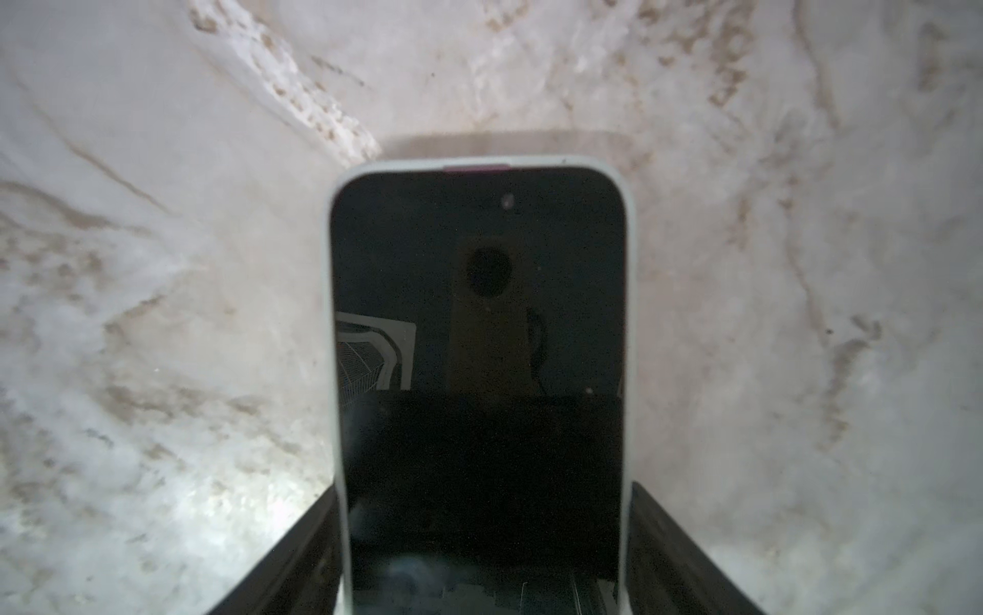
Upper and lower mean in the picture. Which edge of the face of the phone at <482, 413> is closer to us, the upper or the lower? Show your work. Normal (right, down, forward): [0.02, 0.09, -1.00]
Result: The upper edge.
